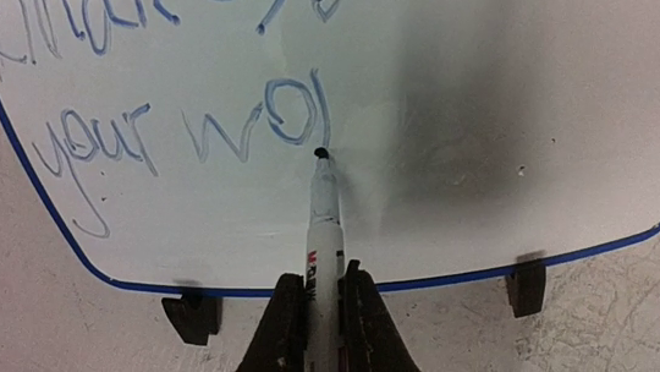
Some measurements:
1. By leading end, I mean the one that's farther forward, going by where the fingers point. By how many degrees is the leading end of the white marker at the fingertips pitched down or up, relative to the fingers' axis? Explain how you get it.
Ends: upper (324, 148); lower (324, 371)
Axis, lower to upper (right, down, forward): (-0.01, -0.55, 0.83)
Fingers: (-0.02, -0.66, 0.76)
Result: Down by 7 degrees.
